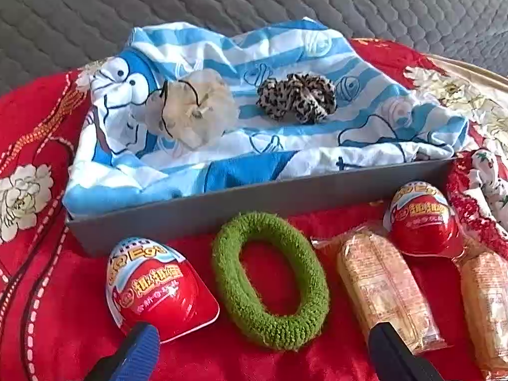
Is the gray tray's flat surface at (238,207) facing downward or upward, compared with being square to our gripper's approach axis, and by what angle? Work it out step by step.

Normal (right, down, forward): [0.24, 0.69, -0.68]
Fingers: [0.03, -0.10, 0.99]
Result: down by 40 degrees

